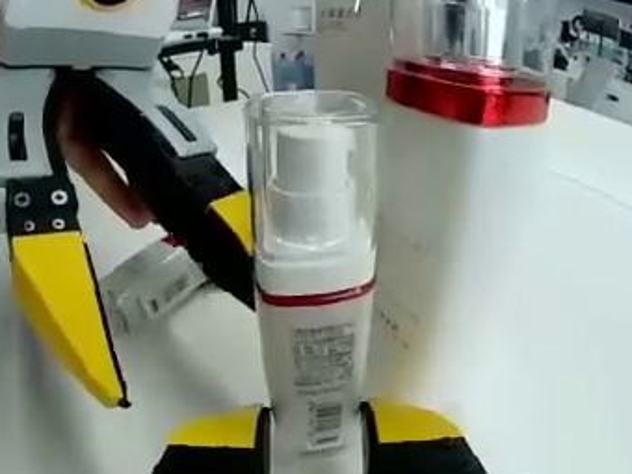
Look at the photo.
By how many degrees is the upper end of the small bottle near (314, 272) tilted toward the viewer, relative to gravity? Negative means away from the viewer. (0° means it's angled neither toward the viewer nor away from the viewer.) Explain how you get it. Ends: upper (310, 92); lower (318, 450)
Axis, lower to upper (right, down, forward): (-0.02, -0.92, -0.40)
Up: (-0.01, -0.85, -0.52)
Result: -8
